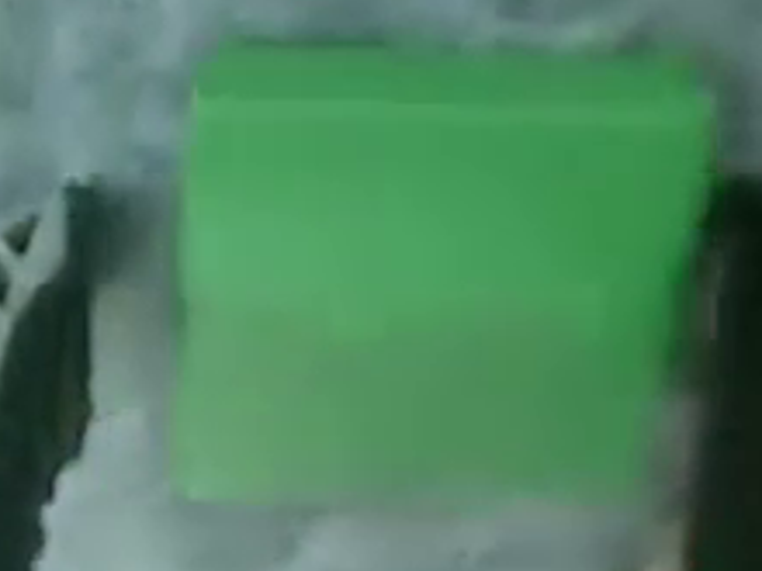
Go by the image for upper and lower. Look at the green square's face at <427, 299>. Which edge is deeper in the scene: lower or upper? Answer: Lower.
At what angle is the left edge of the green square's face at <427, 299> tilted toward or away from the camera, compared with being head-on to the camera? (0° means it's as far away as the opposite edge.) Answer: 6° toward.
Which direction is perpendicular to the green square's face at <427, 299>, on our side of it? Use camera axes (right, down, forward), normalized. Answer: (0.06, 0.58, -0.81)
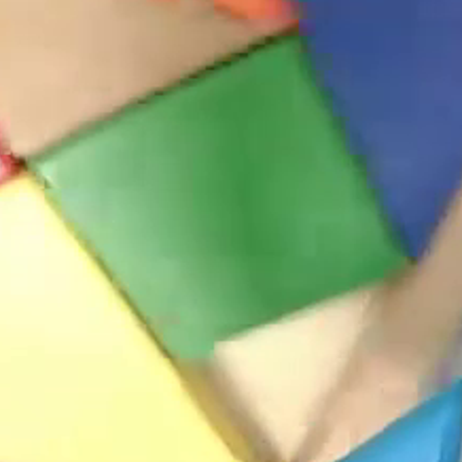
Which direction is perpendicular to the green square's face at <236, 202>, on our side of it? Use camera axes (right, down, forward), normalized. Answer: (-0.03, 0.53, -0.85)
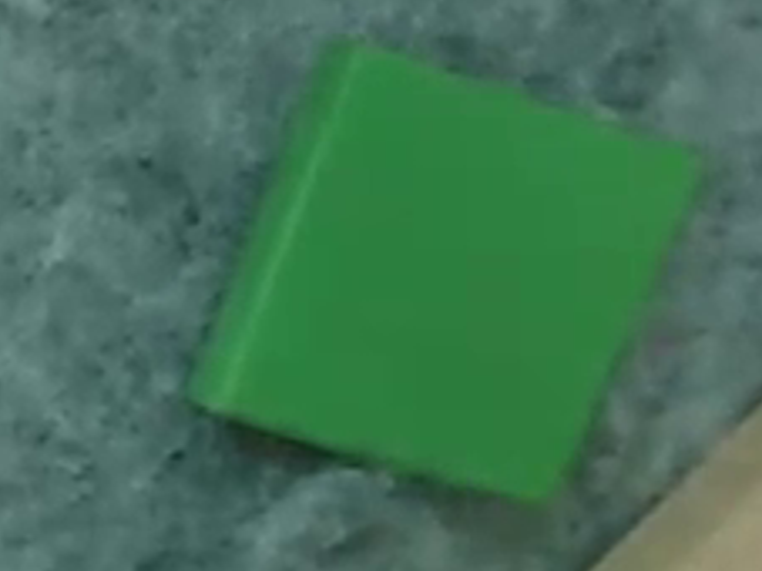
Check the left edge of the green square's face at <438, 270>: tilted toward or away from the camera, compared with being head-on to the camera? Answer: Toward.
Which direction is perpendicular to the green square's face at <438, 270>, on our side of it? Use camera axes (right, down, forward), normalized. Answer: (0.36, 0.13, -0.92)
